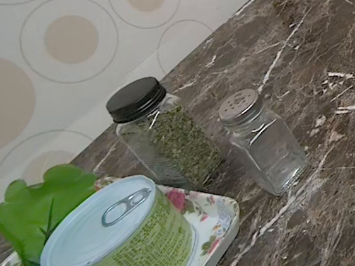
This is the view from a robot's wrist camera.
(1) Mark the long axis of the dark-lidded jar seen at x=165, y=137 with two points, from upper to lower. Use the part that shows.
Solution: x=123, y=86 and x=205, y=185
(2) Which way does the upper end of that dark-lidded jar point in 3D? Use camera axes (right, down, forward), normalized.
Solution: (-0.54, -0.72, -0.43)
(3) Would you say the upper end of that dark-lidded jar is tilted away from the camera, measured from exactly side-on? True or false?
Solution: False
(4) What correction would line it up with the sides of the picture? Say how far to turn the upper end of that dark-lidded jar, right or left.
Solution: Turn it right by 40°
